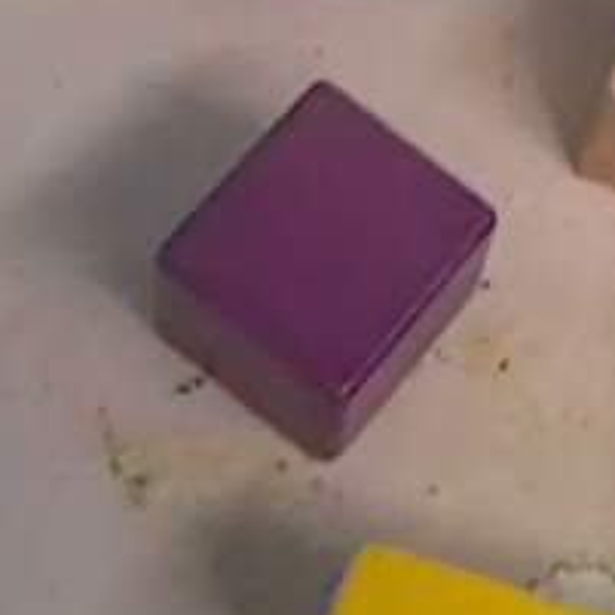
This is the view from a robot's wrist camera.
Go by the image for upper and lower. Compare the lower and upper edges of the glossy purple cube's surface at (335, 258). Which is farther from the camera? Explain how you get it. Normal (right, down, forward): (0.04, -0.25, -0.97)
Result: the upper edge
